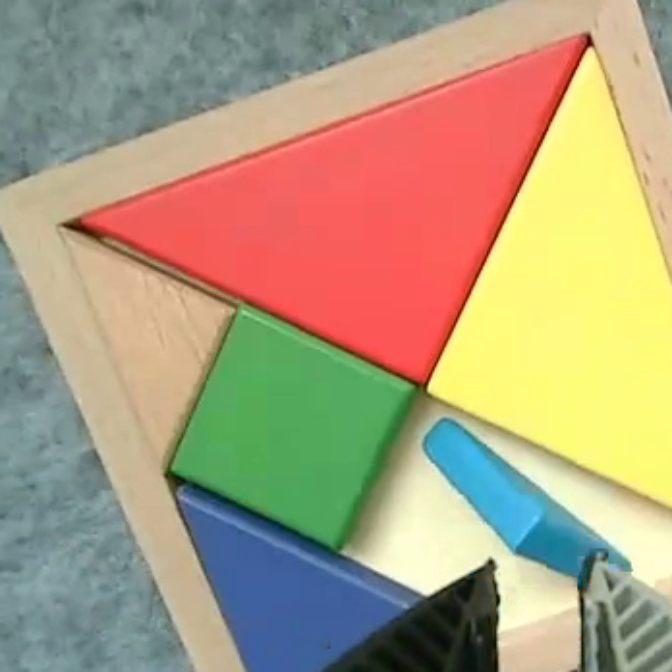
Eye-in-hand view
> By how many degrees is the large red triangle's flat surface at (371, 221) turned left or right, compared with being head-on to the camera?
13 degrees left
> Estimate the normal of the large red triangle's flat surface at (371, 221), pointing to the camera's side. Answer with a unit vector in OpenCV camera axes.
x=-0.26, y=-0.01, z=-0.97
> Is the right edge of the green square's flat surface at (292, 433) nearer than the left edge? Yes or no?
Yes
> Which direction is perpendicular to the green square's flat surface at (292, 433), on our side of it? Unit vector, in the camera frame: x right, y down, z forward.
x=-0.27, y=0.01, z=-0.96
